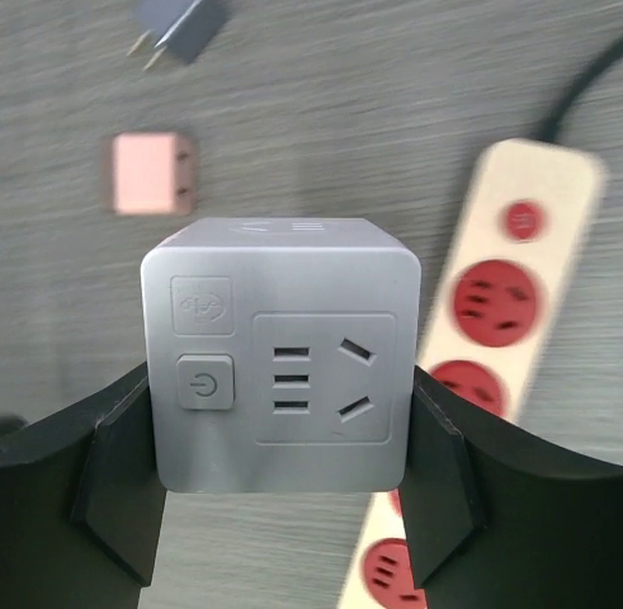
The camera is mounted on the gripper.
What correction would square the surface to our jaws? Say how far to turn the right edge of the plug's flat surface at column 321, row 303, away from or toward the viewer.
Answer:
turn it toward the viewer by 1°
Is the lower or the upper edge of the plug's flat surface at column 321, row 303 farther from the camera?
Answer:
lower
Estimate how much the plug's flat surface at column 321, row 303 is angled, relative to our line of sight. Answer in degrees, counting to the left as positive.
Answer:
-4
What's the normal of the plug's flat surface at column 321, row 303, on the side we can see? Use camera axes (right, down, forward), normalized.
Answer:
[0.05, 0.25, -0.97]
